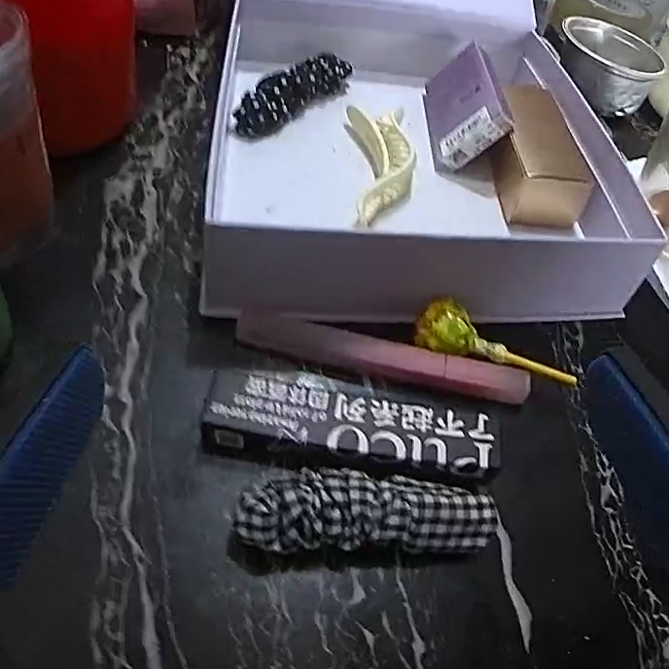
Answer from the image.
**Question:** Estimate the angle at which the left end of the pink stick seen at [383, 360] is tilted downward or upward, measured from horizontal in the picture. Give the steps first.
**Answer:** Ends: left [236, 323]; right [530, 389]
Result: 13 degrees up

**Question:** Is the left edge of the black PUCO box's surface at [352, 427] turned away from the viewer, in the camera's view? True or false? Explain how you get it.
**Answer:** Normal (right, down, forward): x=0.15, y=-0.56, z=-0.82
Result: False

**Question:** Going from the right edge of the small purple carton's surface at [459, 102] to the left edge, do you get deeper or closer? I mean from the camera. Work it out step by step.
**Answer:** Normal (right, down, forward): x=-0.75, y=-0.37, z=-0.54
Result: Deeper

